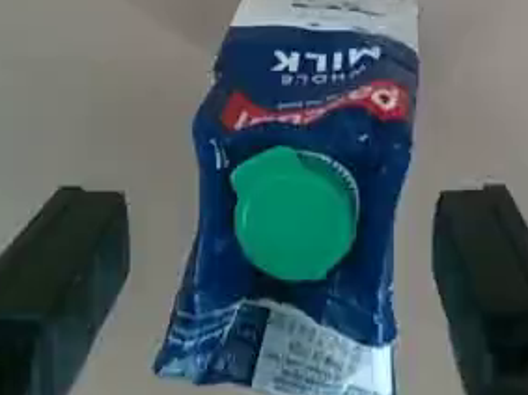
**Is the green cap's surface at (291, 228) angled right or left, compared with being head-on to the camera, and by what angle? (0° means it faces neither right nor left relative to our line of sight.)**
Left by 5 degrees

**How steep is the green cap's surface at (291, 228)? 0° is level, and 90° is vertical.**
10 degrees

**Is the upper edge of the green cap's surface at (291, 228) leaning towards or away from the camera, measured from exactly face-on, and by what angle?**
Towards the camera by 26 degrees

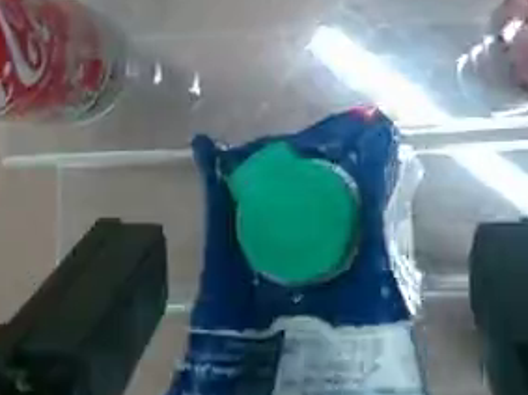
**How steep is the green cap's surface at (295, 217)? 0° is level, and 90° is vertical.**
10 degrees

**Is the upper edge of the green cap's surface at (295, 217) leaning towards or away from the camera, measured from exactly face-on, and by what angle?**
Away from the camera by 3 degrees

